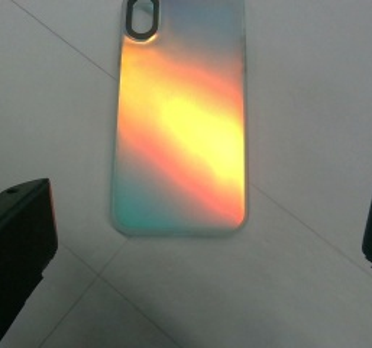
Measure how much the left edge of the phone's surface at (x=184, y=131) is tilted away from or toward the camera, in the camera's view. Toward by 1°
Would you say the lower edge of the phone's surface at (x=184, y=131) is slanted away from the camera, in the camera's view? No
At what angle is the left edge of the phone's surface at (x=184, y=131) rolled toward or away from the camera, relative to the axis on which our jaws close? 0°
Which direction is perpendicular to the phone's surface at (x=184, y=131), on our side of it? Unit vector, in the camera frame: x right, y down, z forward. [0.02, -0.17, -0.99]
